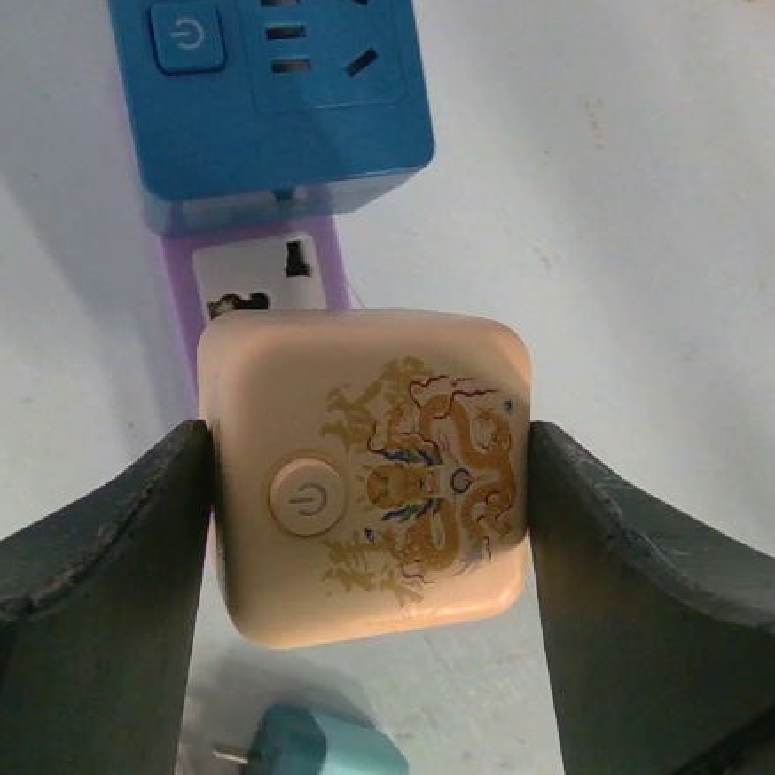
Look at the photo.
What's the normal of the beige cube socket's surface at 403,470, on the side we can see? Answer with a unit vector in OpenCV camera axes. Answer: x=0.26, y=0.09, z=-0.96
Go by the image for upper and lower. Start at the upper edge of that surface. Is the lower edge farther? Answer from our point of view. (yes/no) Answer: yes
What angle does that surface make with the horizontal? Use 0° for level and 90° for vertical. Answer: 6 degrees
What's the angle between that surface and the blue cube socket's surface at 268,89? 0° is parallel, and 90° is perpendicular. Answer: 3 degrees
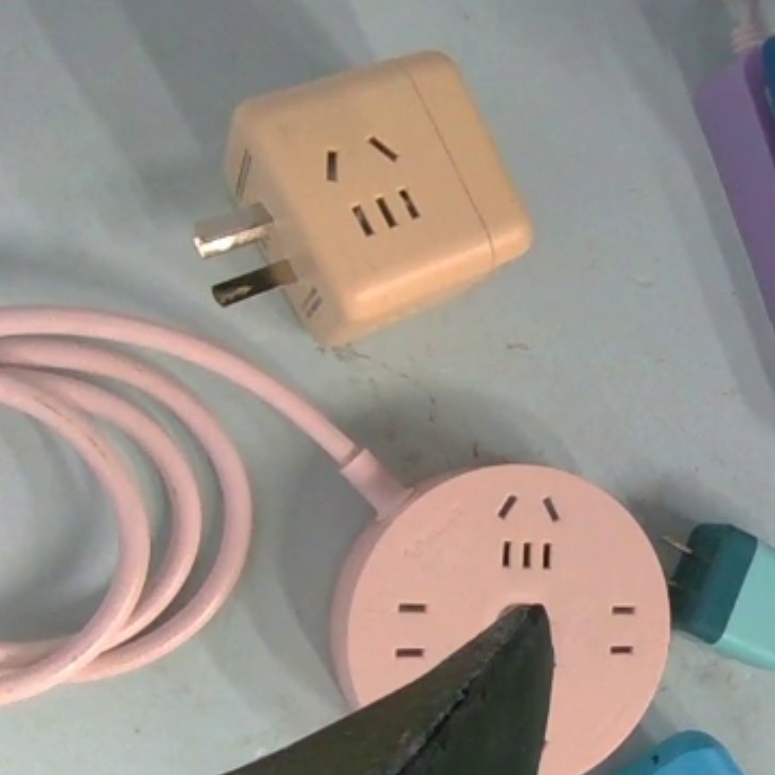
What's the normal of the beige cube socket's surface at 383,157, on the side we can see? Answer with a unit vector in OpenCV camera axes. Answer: x=0.19, y=-0.10, z=-0.98
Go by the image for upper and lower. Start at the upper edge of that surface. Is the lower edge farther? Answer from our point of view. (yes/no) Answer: no
